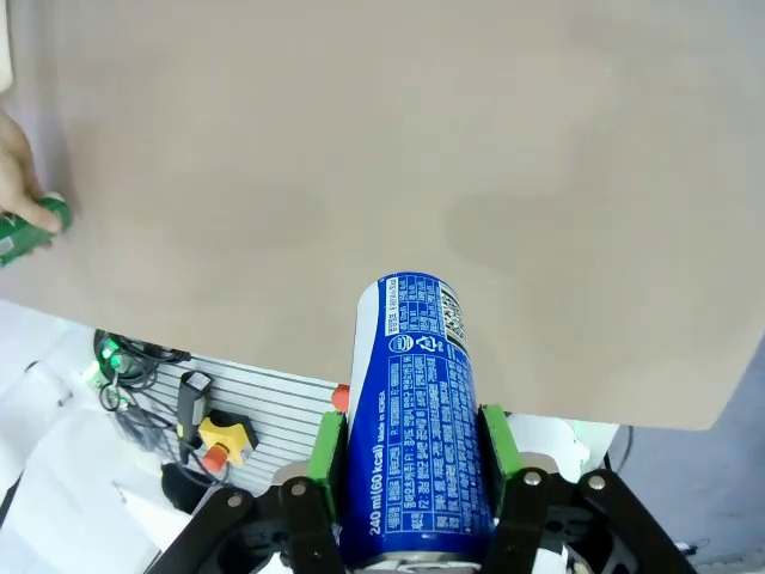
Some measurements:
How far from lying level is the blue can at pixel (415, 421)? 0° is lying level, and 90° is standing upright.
77 degrees
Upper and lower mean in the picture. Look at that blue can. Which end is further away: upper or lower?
the upper end
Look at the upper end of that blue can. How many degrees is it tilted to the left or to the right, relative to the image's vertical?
to the left by 3 degrees
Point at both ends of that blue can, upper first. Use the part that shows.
(407, 273) and (421, 569)
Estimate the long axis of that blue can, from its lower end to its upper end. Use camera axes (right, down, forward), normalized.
(0.02, -0.52, 0.85)
